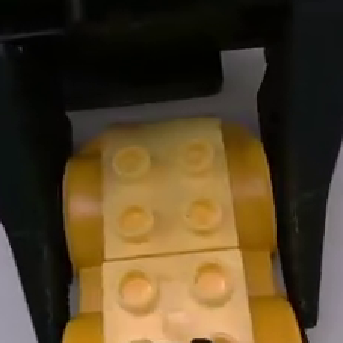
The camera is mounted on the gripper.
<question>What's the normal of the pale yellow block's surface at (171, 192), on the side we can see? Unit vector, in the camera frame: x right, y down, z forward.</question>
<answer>(-0.09, -0.44, -0.89)</answer>
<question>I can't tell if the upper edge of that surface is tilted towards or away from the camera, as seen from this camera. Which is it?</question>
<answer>away</answer>
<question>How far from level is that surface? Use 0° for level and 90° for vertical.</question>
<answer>4°</answer>
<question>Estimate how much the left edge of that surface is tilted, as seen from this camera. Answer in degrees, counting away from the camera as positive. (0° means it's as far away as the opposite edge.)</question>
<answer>6</answer>
